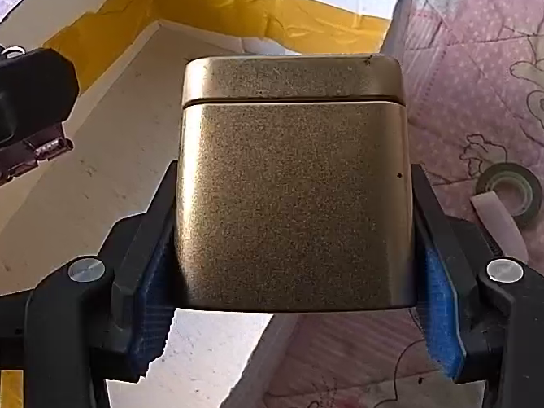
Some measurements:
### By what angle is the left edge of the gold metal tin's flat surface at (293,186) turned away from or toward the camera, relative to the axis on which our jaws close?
Away by 4°

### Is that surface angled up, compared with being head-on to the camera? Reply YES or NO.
YES

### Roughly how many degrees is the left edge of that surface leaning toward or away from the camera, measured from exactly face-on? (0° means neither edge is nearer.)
Away by 4°

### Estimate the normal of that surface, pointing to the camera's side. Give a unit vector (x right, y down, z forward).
x=-0.11, y=-0.12, z=-0.99

